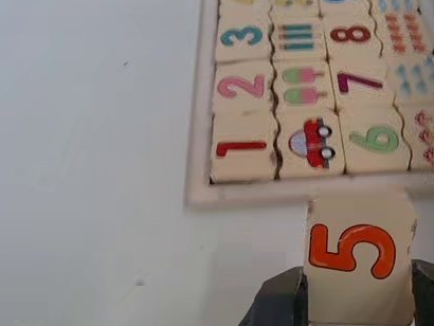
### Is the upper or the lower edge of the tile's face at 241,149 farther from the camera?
the upper edge

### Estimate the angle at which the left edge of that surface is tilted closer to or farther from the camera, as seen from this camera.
farther from the camera by 9°

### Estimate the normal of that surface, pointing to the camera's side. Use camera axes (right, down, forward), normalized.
[-0.17, -0.62, -0.76]

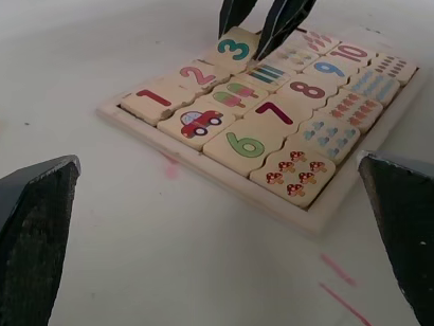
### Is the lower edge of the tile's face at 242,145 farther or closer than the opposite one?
closer

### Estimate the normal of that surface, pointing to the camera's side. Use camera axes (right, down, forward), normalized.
[0.12, -0.74, -0.66]

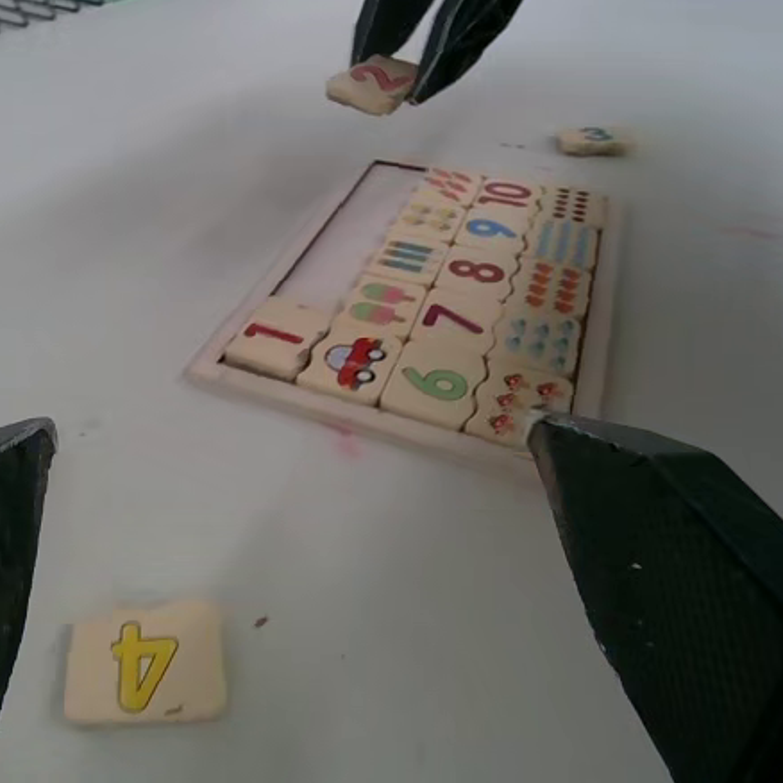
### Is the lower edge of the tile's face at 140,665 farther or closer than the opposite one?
closer

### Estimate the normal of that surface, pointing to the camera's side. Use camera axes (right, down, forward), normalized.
[0.10, -0.76, -0.64]

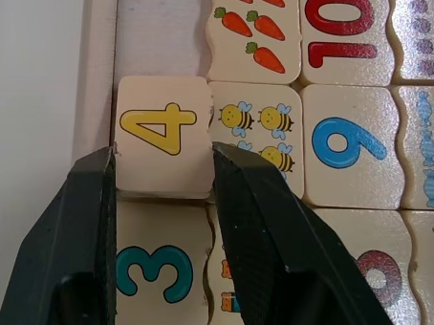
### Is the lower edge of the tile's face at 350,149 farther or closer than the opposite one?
closer

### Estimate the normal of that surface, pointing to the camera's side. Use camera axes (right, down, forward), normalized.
[0.20, -0.09, -0.97]

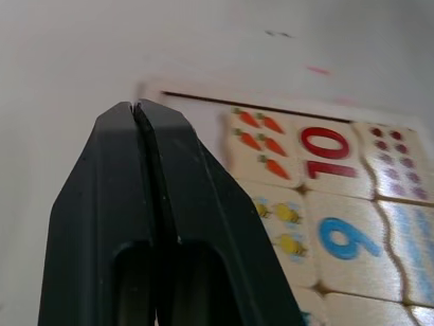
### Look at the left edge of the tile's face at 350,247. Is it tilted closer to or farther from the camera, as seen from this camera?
closer to the camera

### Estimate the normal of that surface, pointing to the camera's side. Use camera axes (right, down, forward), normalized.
[0.28, -0.49, -0.82]

